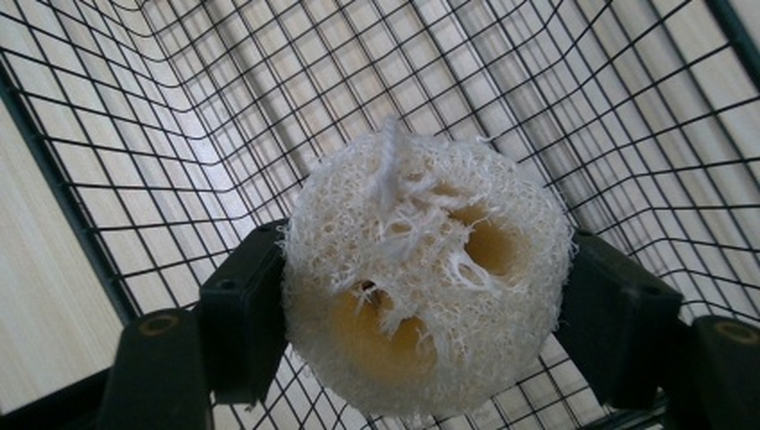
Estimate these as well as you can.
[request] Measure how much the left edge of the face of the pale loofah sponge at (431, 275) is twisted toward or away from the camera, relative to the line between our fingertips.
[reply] Toward by 4°.
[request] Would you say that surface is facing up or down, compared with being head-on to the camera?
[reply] Down.
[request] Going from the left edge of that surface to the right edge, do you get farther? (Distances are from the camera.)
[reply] Yes.
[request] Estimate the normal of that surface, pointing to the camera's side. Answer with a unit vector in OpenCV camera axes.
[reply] [0.08, 0.15, -0.99]
